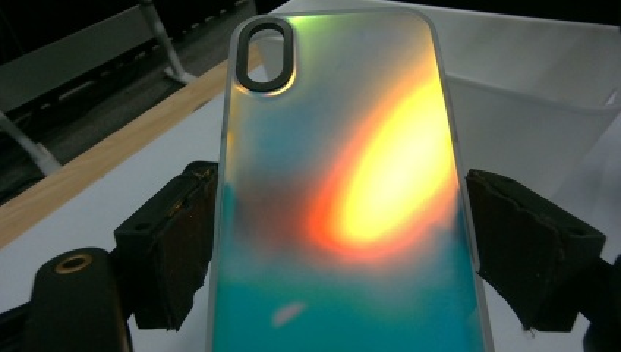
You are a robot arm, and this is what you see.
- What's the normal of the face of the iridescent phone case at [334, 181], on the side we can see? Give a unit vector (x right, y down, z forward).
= (0.02, -0.27, -0.96)
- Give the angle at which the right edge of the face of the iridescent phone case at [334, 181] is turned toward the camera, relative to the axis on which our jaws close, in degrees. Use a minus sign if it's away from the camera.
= -1
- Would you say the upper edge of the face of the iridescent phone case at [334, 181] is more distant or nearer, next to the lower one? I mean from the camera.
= More distant.
